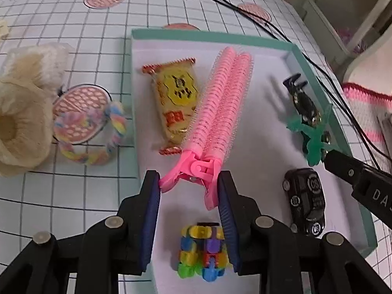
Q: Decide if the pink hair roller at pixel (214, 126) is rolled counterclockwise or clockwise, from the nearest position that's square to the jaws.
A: Clockwise
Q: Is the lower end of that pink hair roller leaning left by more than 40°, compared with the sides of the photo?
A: Nope
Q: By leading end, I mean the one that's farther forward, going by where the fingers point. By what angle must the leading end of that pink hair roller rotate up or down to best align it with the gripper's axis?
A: Turn it 44° down
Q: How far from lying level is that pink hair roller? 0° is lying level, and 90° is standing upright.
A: 6°
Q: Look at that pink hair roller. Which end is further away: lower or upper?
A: Upper
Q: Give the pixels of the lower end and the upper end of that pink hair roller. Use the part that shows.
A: (186, 201) and (239, 50)
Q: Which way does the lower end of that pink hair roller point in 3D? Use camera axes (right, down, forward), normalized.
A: [-0.33, 0.86, -0.39]
